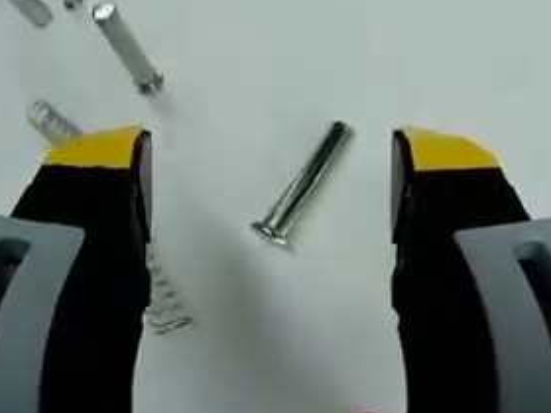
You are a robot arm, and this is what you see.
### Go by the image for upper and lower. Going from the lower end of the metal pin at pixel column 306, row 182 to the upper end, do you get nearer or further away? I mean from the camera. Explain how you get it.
Ends: upper column 345, row 123; lower column 265, row 239
Axis, lower to upper (right, down, forward): x=0.57, y=-0.82, z=0.08
Result: Further away.

